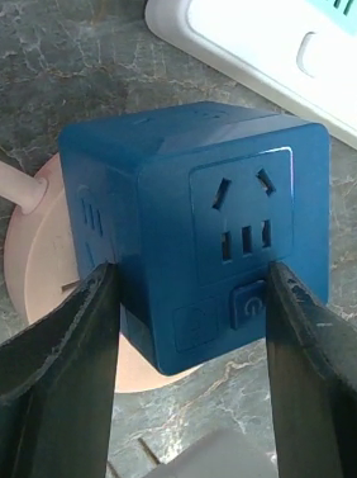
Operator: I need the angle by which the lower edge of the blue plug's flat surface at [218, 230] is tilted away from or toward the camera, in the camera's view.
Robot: away by 20 degrees
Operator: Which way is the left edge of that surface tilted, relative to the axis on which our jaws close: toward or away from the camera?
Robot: toward
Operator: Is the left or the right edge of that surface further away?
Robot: right
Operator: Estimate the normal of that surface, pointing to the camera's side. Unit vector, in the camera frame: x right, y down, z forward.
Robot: x=0.47, y=0.30, z=-0.83
